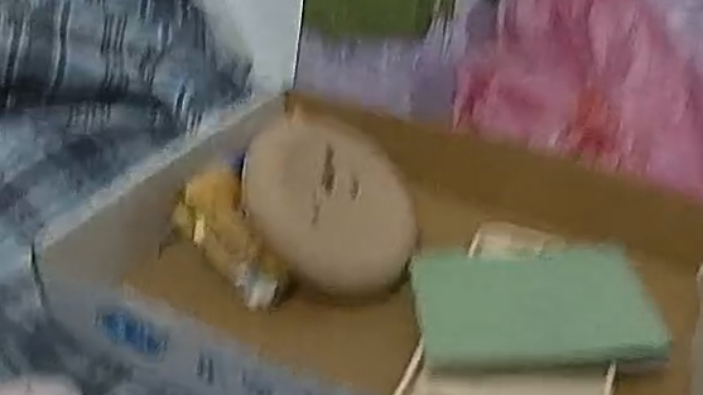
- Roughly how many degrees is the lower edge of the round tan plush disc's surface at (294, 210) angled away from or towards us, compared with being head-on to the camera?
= towards by 37°
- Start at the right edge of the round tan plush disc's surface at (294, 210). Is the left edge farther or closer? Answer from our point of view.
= closer
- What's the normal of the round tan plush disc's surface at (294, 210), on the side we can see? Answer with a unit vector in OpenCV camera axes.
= (0.47, -0.56, -0.68)
